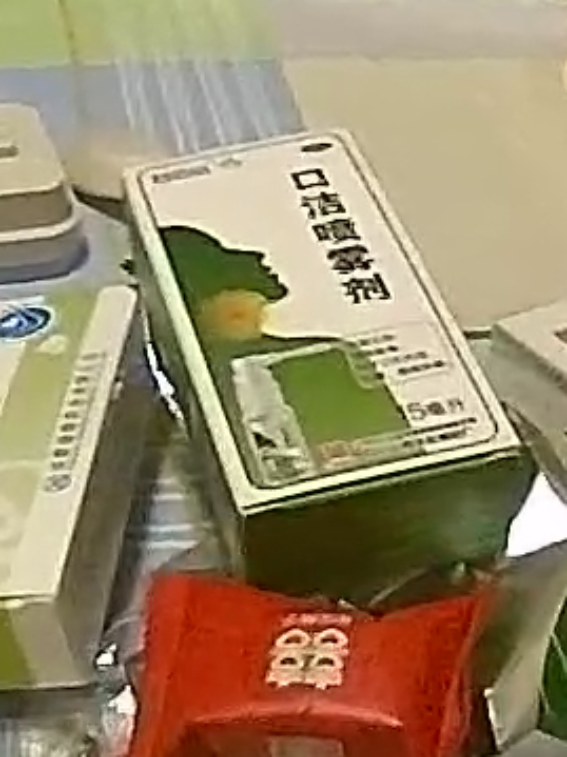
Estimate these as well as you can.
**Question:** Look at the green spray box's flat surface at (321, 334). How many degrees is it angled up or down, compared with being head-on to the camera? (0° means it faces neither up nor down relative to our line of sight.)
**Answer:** 48 deg up

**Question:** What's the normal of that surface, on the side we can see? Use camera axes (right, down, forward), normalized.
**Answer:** [-0.05, -0.72, -0.69]

